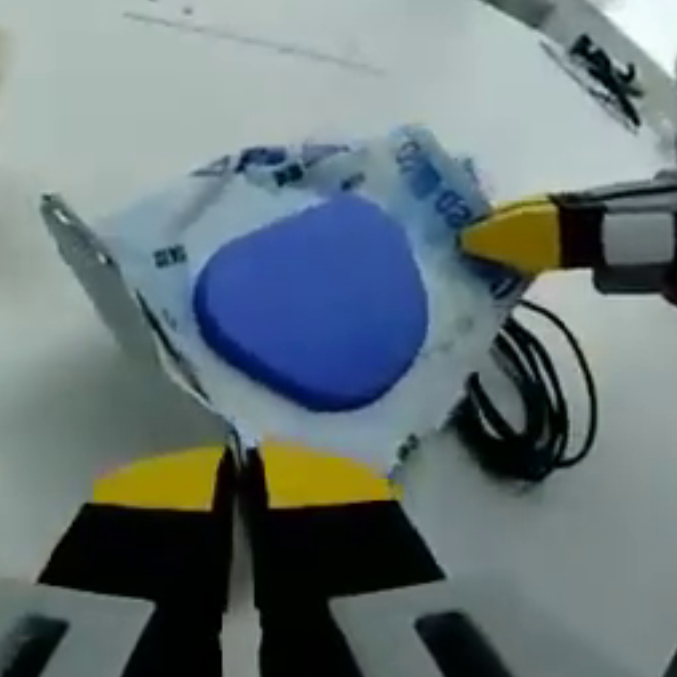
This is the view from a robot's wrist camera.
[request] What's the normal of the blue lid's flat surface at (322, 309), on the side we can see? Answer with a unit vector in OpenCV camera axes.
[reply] x=0.52, y=-0.46, z=-0.72
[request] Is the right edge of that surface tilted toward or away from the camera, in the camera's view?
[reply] Away.
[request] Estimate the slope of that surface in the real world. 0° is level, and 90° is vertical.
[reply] 5°.
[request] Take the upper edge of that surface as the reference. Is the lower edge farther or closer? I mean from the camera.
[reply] Closer.
